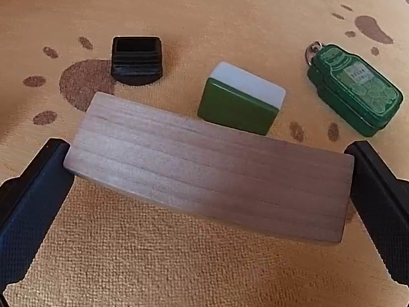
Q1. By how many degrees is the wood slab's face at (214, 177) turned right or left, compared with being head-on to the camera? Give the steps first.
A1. Normal (right, down, forward): [0.00, -0.30, -0.95]
Result: right by 2 degrees

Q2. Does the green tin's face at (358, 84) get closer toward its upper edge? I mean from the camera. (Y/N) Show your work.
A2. Normal (right, down, forward): [0.19, -0.50, -0.85]
Result: N

